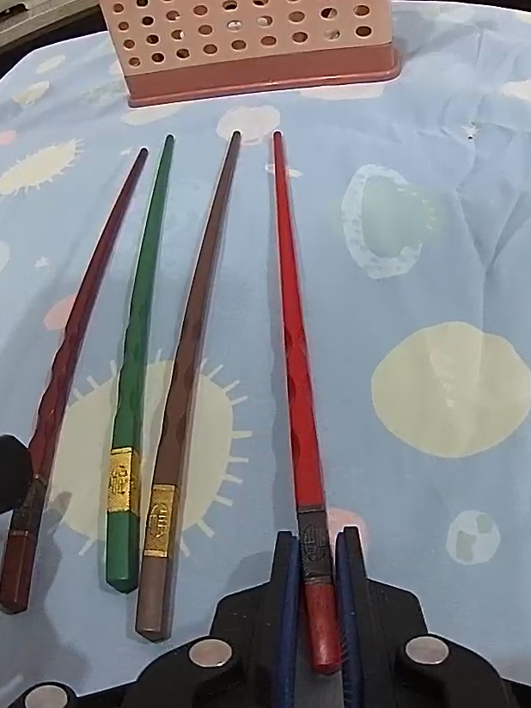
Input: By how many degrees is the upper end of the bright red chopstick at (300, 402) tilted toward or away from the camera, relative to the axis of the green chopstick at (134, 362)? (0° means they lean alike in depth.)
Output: 0 degrees
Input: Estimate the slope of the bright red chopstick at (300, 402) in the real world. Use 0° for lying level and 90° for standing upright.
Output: 2 degrees
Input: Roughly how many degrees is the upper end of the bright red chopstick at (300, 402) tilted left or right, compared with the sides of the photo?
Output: left by 5 degrees
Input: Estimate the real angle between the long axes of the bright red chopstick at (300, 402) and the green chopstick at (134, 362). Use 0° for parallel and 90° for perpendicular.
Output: 2 degrees
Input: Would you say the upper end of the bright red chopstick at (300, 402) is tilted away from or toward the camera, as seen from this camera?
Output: away
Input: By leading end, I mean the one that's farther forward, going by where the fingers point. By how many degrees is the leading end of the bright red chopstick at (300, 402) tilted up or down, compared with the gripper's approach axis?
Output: up by 41 degrees
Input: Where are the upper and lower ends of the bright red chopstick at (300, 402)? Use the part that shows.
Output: (277, 131) and (327, 674)
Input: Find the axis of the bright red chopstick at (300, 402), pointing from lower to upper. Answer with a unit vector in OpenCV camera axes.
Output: [-0.03, -0.74, 0.67]
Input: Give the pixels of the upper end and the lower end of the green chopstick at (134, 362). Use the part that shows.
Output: (170, 135) and (121, 592)
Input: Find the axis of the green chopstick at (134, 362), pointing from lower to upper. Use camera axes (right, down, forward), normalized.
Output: [-0.08, -0.74, 0.67]
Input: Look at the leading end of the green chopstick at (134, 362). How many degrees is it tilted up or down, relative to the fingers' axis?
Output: up by 41 degrees
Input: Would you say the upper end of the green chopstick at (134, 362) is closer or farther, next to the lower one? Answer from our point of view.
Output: farther
